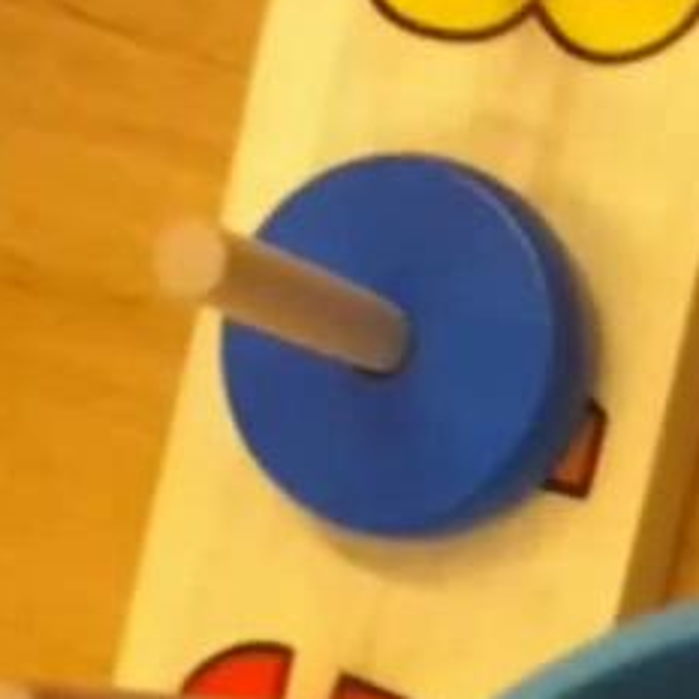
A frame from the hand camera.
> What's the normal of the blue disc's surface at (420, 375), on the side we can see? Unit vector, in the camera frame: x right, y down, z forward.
[-0.47, -0.15, -0.87]
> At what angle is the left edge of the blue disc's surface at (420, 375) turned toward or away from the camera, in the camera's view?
27° away
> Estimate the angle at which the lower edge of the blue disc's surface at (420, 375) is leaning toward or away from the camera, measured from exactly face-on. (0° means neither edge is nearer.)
9° toward
